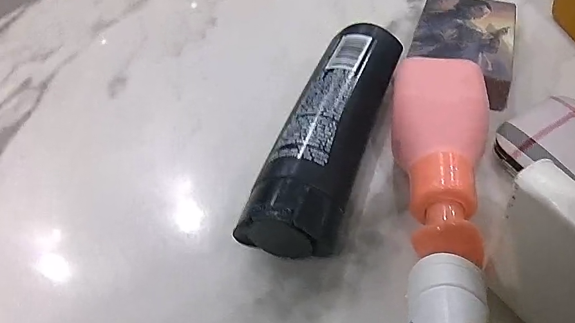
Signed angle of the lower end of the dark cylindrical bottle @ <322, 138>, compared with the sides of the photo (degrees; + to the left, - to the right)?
23
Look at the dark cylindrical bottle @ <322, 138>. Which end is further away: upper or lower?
the upper end
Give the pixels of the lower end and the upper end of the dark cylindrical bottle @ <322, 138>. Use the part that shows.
<277, 256> and <376, 25>
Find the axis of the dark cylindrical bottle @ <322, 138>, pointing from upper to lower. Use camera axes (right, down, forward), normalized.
(-0.32, 0.75, -0.58)
